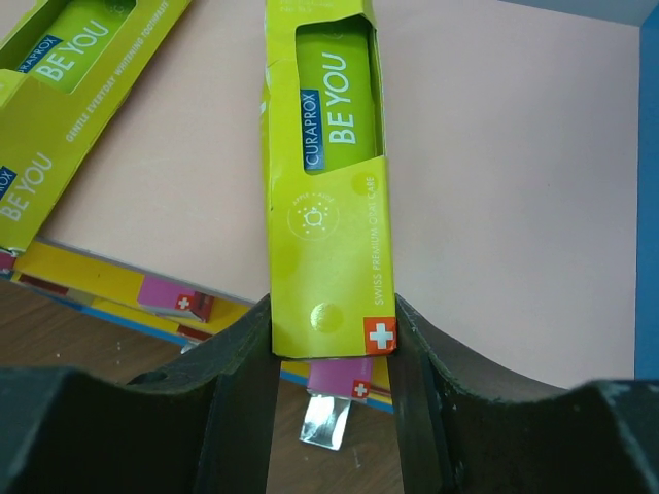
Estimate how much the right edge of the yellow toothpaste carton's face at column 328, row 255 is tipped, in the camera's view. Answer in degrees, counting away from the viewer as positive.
-2

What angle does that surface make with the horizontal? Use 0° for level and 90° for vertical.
13 deg.

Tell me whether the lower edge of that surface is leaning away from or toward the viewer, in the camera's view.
Toward.

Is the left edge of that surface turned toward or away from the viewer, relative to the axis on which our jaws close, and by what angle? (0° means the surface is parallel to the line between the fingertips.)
1 deg away.

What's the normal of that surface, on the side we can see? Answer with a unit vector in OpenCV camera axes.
[-0.03, -0.19, -0.98]

